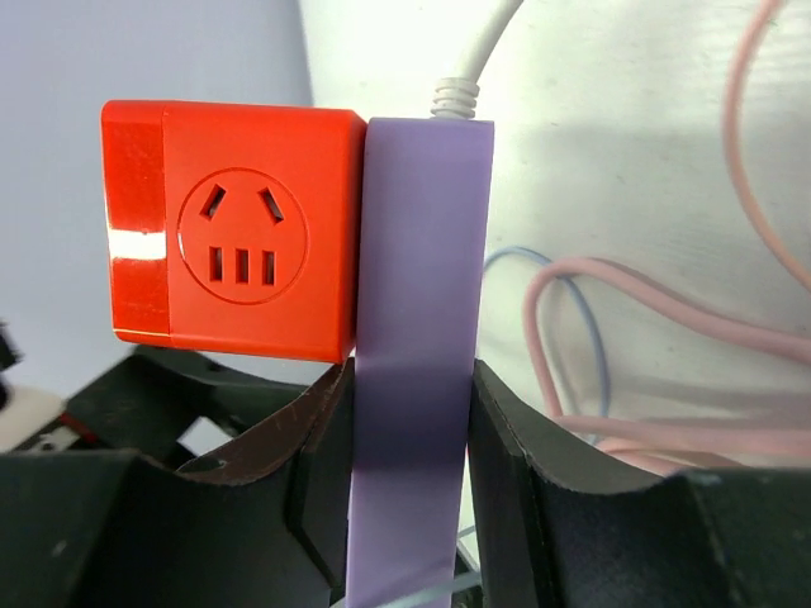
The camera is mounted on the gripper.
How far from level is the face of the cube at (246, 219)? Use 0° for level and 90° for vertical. 64°
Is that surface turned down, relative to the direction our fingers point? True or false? false
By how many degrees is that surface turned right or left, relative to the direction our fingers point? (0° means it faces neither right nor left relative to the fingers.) left by 3°
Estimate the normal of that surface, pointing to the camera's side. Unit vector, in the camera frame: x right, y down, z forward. x=-0.06, y=0.17, z=-0.98
